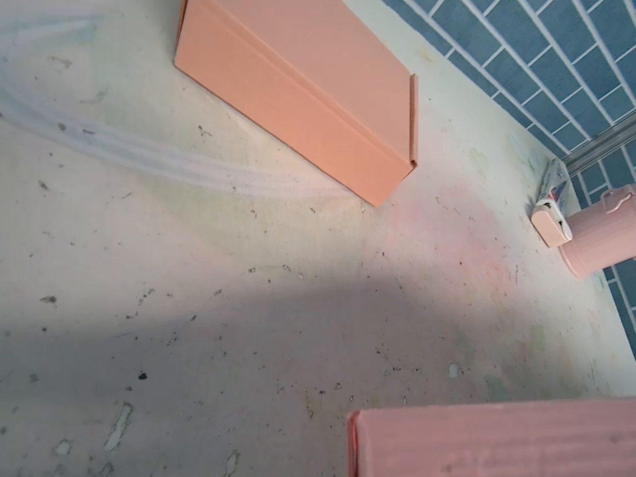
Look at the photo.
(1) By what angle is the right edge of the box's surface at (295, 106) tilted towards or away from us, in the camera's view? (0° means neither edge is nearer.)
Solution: Towards by 9 deg.
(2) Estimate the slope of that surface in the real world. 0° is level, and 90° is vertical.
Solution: 82 deg.
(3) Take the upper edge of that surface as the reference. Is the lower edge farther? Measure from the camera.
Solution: Yes.
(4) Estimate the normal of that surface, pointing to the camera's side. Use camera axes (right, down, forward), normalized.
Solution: x=-0.08, y=0.70, z=-0.71
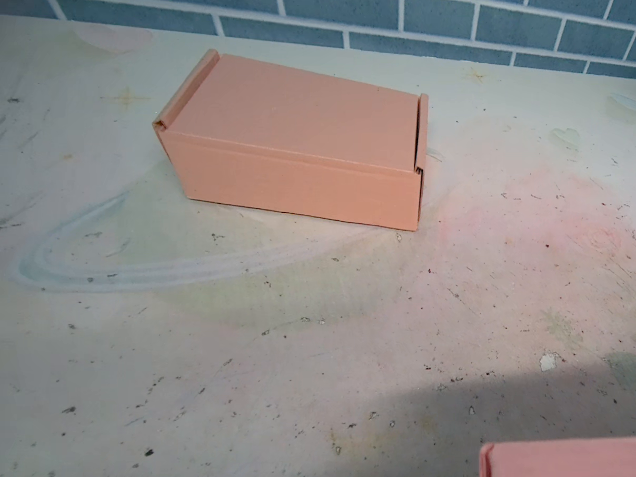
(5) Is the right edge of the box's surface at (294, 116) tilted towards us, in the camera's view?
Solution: Yes.
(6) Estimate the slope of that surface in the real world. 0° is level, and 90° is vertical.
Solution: 0 deg.
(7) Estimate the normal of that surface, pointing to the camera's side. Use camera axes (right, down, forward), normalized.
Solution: x=-0.12, y=-0.74, z=-0.67
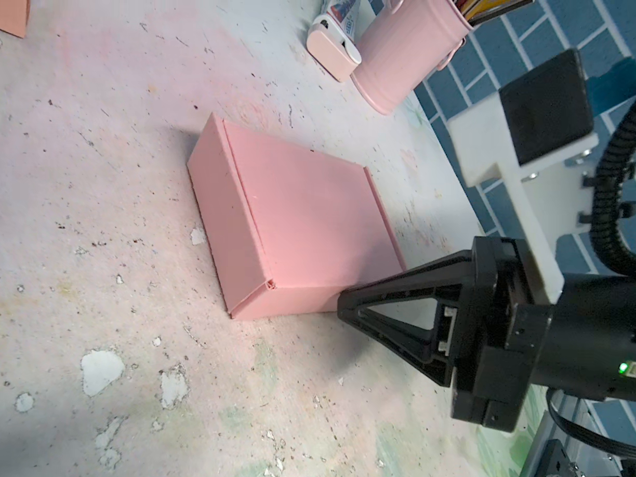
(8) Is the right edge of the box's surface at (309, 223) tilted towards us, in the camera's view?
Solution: No.
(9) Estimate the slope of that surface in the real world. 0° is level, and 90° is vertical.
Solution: 1 deg.
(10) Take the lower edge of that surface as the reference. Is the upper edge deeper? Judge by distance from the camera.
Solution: Yes.
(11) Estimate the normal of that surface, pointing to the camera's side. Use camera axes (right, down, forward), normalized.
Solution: x=0.65, y=-0.50, z=-0.57
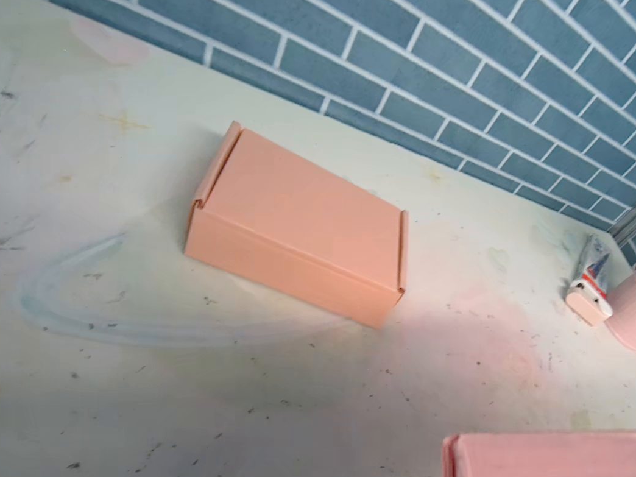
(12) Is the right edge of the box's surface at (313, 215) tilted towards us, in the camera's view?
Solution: No.
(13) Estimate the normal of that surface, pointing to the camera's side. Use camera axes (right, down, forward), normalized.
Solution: x=0.35, y=-0.67, z=-0.66
